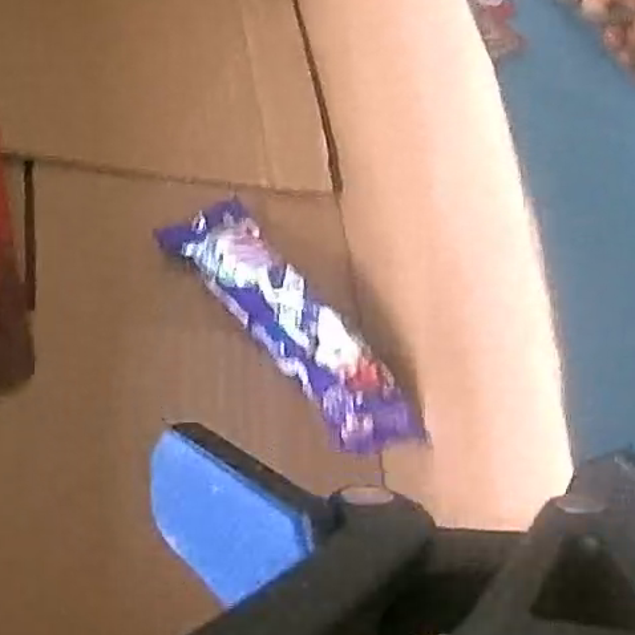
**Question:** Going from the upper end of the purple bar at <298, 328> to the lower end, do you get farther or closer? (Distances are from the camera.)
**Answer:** closer

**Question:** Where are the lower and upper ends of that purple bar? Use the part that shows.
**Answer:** <405, 456> and <186, 203>

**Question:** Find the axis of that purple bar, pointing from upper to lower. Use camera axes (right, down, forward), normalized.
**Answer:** [0.65, 0.70, -0.31]

